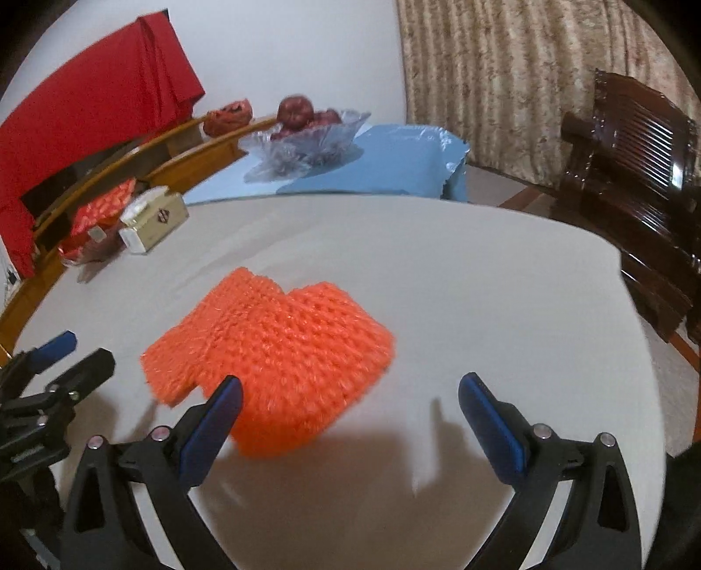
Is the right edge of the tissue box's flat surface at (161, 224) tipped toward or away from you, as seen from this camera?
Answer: Away
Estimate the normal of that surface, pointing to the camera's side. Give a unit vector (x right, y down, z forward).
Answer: [0.92, 0.15, -0.35]
